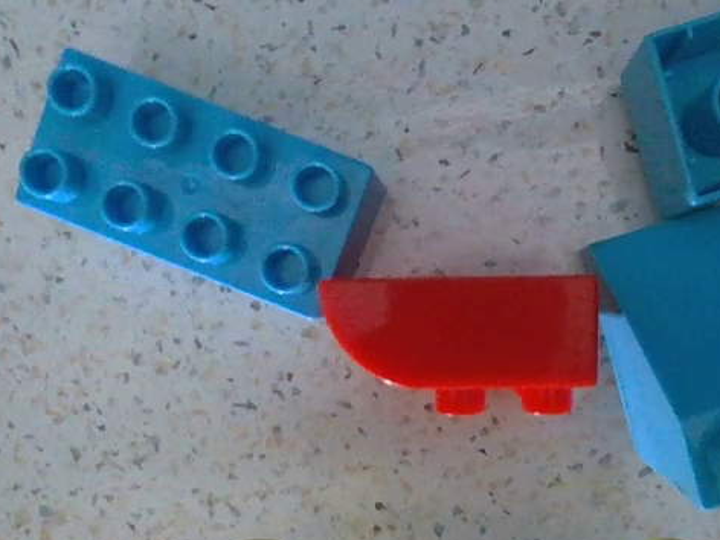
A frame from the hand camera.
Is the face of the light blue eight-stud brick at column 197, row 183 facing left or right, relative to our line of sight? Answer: left
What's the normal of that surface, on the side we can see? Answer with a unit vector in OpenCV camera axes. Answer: [-0.16, -0.06, -0.98]
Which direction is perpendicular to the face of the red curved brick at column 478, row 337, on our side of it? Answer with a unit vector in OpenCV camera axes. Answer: [-0.20, -0.05, -0.98]
